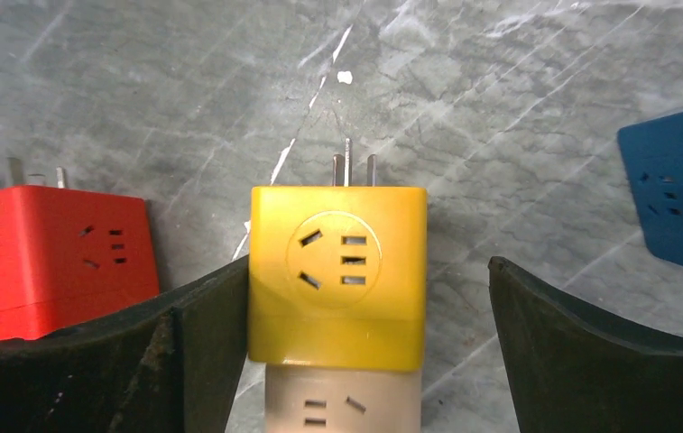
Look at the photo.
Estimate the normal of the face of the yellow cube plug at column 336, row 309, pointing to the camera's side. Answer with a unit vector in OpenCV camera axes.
[-0.21, -0.02, -0.98]
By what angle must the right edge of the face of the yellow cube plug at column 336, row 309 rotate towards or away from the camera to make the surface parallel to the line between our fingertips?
turn it away from the camera by 5 degrees
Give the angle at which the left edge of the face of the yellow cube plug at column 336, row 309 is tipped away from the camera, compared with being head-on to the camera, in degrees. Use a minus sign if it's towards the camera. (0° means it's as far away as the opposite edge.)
13
